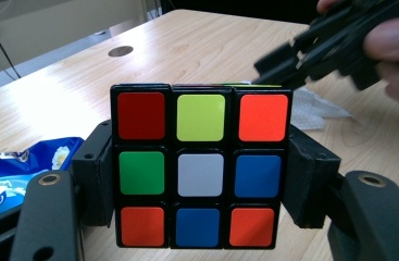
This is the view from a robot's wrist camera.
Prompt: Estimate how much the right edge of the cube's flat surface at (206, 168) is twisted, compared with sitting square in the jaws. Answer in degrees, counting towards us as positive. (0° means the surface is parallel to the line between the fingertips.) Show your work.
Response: Normal (right, down, forward): x=0.10, y=0.13, z=-0.99
Line between the fingertips: x=0.99, y=0.00, z=0.13
Result: 2

